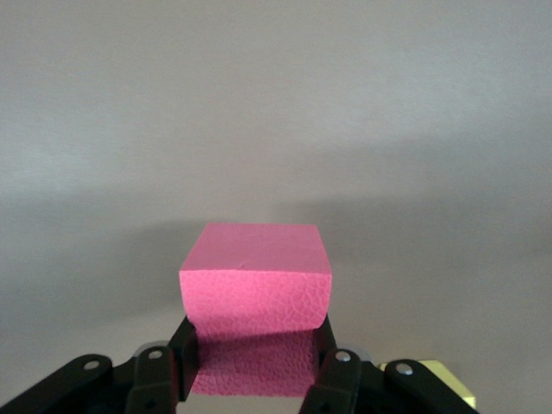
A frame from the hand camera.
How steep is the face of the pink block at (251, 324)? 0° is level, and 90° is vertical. 11°
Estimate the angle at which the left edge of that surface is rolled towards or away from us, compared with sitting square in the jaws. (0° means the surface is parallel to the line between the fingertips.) 1° away
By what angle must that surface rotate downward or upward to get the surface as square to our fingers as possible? turn it 11° up
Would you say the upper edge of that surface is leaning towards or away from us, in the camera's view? towards
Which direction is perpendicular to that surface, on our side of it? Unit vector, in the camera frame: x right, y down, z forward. (-0.03, 0.26, -0.97)
